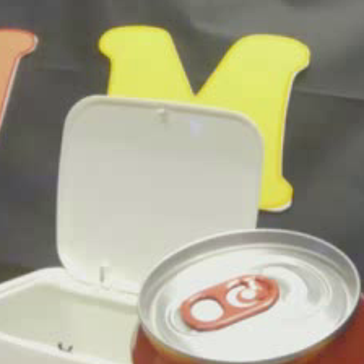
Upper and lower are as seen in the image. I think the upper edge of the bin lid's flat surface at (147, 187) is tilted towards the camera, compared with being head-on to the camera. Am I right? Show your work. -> Normal (right, down, forward): x=-0.25, y=0.14, z=-0.96
Result: Yes.
